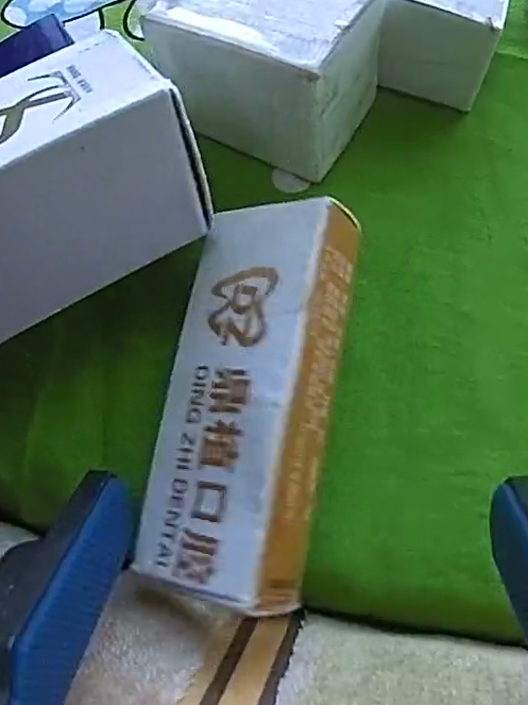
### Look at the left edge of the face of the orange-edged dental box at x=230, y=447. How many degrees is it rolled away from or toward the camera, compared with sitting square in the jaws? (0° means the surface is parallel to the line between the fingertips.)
Away by 15 deg.

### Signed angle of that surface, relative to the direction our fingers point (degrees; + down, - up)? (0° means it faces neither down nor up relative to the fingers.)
-35

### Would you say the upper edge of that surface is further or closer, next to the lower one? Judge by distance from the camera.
Further.

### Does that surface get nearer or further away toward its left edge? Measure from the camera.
Further away.

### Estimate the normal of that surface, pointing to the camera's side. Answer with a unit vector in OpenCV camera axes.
(-0.32, -0.27, -0.91)

